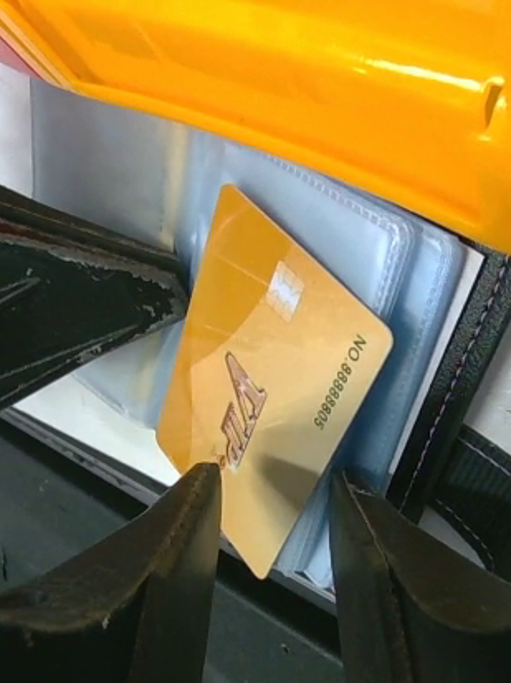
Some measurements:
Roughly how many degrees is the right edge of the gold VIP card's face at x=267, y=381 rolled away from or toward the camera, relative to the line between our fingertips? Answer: 46° toward the camera
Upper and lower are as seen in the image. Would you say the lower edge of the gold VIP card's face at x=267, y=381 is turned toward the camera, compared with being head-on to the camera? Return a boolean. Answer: false
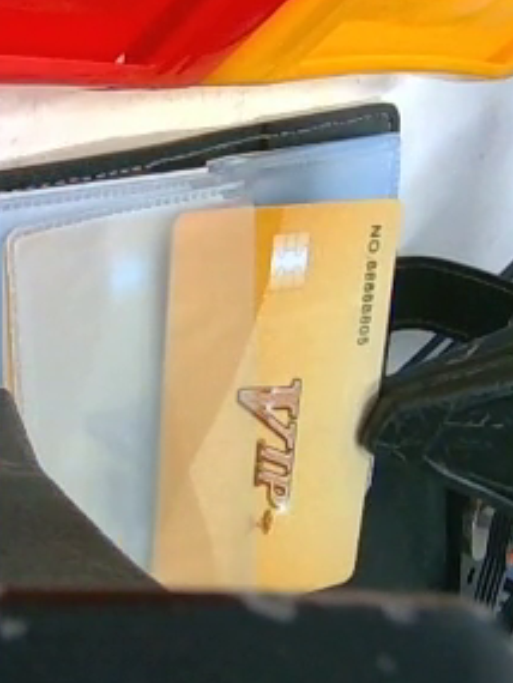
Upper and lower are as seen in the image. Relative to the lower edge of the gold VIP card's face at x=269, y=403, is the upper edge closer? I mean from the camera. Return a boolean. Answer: true
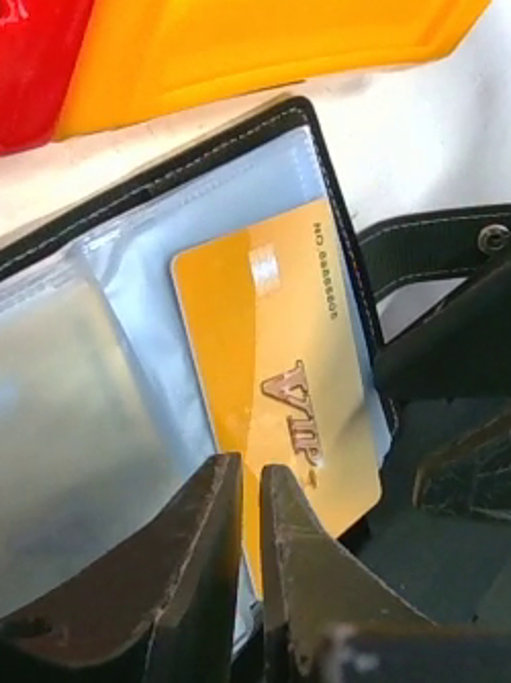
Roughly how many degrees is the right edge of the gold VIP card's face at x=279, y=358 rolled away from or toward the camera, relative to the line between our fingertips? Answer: 46° away from the camera
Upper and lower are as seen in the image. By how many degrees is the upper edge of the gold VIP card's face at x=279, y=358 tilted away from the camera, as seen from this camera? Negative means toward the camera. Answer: -3
